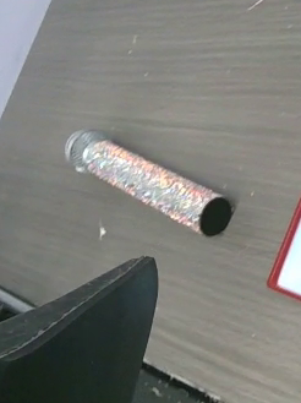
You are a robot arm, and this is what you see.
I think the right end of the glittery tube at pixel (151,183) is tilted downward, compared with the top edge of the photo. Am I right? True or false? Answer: True
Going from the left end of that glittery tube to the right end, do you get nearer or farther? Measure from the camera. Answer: Nearer
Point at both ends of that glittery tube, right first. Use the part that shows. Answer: (227,224) and (68,139)
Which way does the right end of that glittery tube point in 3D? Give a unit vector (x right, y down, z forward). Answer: (0.57, 0.33, -0.75)
